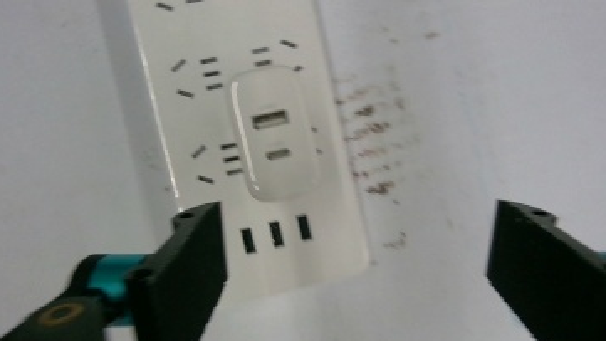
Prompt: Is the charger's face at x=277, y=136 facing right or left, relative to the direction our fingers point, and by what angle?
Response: 5 degrees right

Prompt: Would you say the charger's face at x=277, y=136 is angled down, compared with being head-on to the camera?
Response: no

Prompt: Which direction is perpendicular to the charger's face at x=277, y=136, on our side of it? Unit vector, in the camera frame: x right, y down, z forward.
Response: x=0.05, y=-0.07, z=-1.00

